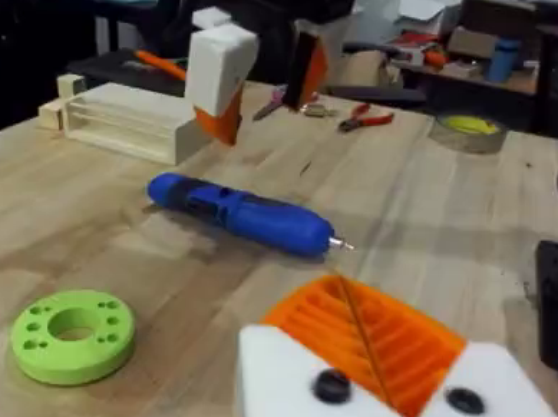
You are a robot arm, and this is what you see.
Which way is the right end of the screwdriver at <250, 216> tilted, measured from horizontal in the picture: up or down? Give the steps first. Ends: right <352, 249>; left <149, 183>
Result: Down
